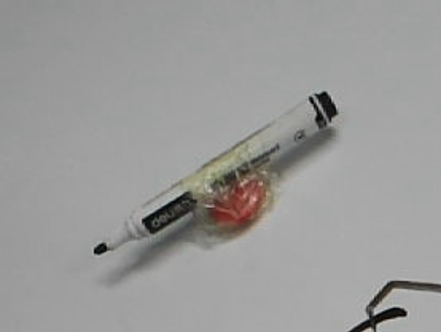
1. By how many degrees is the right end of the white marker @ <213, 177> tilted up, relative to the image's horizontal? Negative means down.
33
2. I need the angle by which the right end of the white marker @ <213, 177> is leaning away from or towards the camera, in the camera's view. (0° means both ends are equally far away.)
7 deg towards
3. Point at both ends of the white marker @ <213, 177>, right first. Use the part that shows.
<332, 101> and <94, 253>
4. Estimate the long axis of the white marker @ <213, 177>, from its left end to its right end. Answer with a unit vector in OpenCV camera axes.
x=0.84, y=-0.53, z=-0.10
